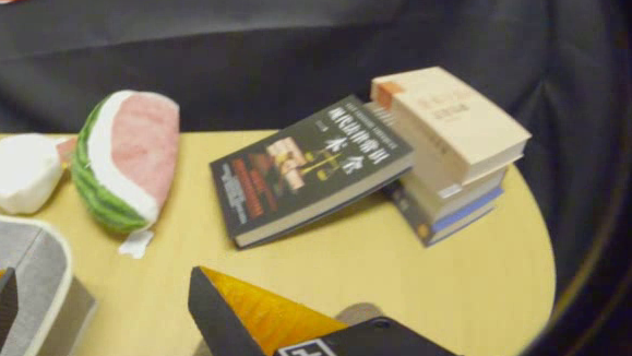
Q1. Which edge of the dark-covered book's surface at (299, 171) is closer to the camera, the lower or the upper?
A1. lower

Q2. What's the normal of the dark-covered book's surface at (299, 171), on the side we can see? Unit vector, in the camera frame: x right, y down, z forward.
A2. (-0.20, -0.61, -0.76)

